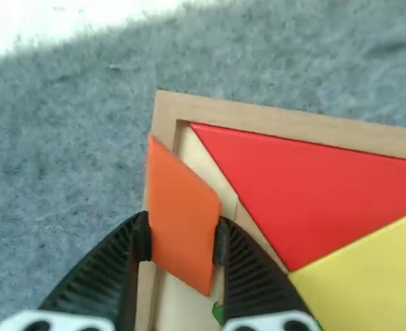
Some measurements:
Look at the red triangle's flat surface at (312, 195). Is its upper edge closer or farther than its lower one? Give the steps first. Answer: Normal (right, down, forward): (-0.26, 0.18, -0.95)
Result: closer
